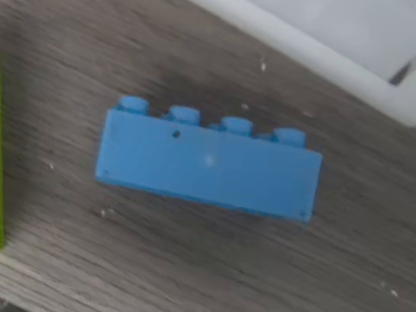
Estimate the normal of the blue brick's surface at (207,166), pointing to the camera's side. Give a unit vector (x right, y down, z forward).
[0.25, -0.02, -0.97]
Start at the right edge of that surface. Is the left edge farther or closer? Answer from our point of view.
Closer
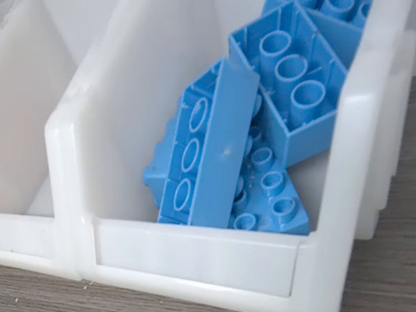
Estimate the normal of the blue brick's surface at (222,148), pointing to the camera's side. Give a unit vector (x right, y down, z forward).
[0.53, -0.23, -0.82]
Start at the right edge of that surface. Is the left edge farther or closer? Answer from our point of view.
Closer
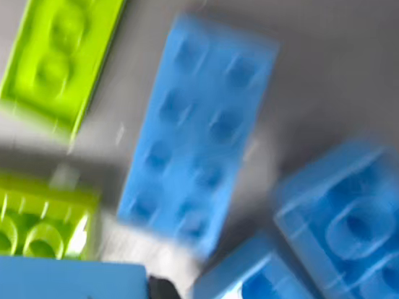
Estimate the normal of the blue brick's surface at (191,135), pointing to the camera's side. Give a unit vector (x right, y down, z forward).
[0.05, 0.29, -0.96]
